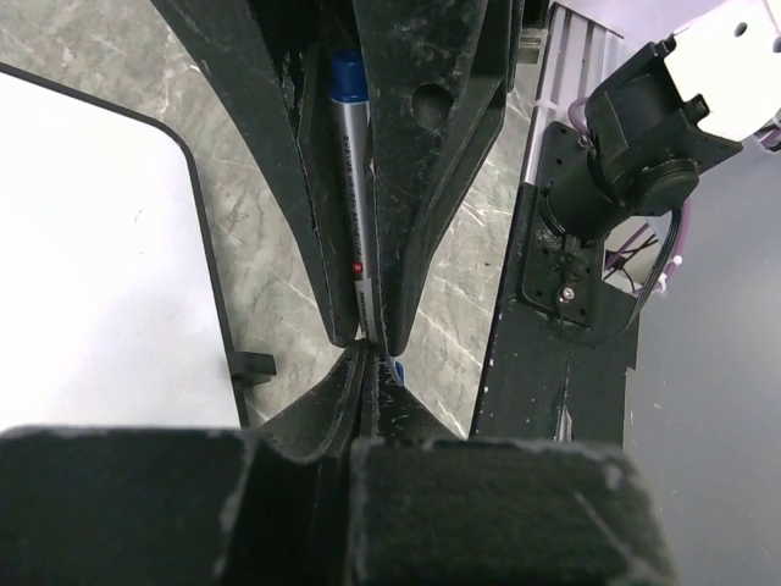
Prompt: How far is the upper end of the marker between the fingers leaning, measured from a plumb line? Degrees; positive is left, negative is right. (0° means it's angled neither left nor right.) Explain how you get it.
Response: Ends: upper 348,51; lower 367,343
Axis, lower to upper (right, down, forward): (-0.01, -0.77, -0.64)
Up: (0.29, -0.38, -0.88)
Result: 26

